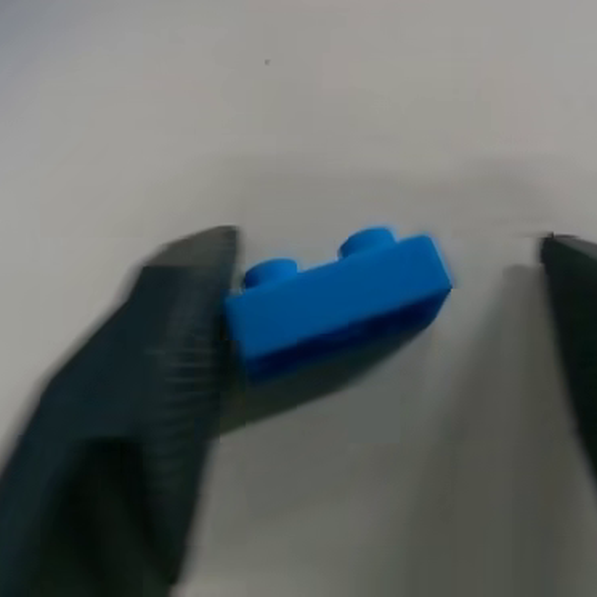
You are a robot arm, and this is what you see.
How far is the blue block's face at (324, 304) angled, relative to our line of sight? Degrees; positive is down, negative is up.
-13
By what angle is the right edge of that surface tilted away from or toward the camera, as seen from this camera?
3° toward.
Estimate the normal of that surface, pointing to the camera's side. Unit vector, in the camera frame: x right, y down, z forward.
[-0.10, -0.23, -0.97]
